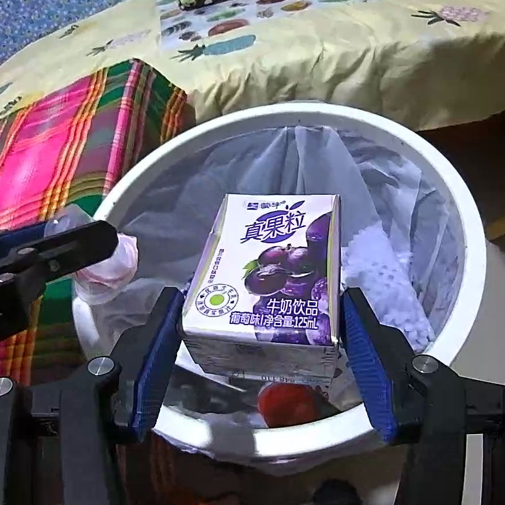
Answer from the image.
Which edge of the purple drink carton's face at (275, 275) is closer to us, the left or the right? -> right
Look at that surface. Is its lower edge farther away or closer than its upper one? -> closer
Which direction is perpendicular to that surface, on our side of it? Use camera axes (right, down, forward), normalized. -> [-0.16, -0.69, -0.71]
